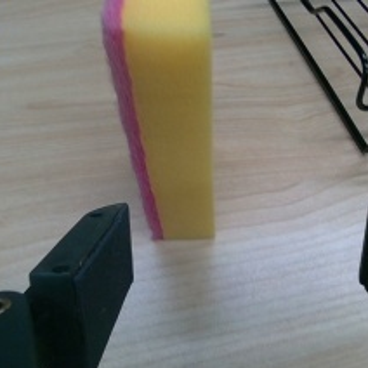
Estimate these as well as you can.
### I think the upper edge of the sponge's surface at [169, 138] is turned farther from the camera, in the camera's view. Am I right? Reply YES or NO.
NO

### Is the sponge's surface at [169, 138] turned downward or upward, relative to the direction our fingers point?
Down

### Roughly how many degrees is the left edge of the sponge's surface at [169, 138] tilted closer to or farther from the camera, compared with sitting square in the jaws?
2 degrees closer

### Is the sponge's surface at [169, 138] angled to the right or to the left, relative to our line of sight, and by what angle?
3 degrees left

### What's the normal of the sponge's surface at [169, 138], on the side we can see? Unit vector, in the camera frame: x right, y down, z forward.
x=-0.01, y=0.78, z=-0.62

